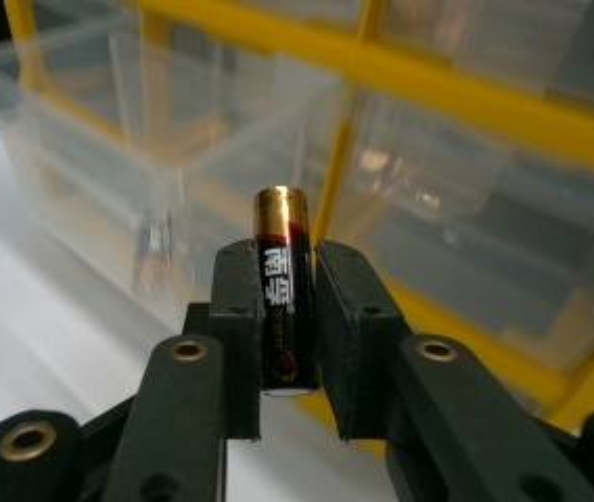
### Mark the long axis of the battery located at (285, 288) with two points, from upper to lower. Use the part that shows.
(279, 186) and (291, 394)

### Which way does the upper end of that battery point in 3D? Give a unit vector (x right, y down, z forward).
x=-0.07, y=-0.90, z=0.42

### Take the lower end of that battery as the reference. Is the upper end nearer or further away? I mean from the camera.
Further away.

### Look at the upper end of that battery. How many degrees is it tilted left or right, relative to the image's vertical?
Left by 3°.

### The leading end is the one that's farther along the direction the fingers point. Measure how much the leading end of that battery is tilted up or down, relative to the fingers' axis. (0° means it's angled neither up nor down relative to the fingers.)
Up by 48°.

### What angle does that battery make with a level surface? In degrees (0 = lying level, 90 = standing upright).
23°.

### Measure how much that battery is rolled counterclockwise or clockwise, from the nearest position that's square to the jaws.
Counterclockwise by 2°.

